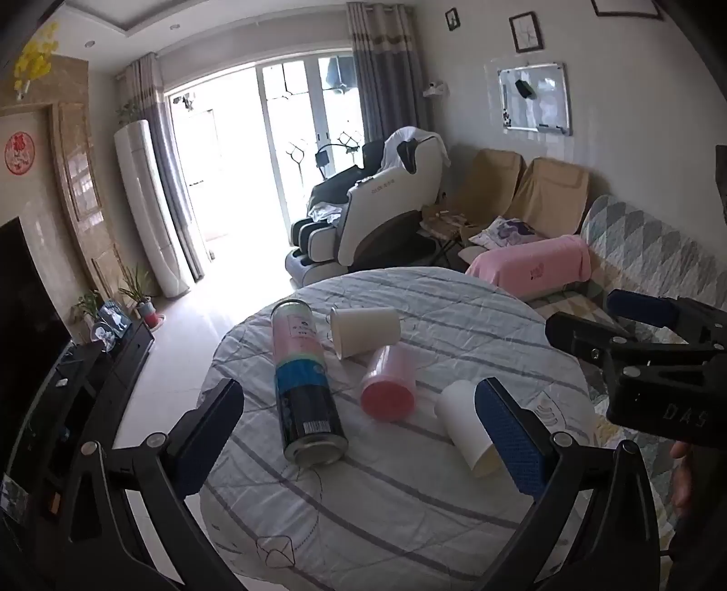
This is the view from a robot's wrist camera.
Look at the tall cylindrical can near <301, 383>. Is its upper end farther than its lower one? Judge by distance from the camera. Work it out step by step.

Ends: upper <289, 299>; lower <318, 465>
Axis, lower to upper (right, down, forward): [-0.29, -0.51, 0.81]
Result: Yep

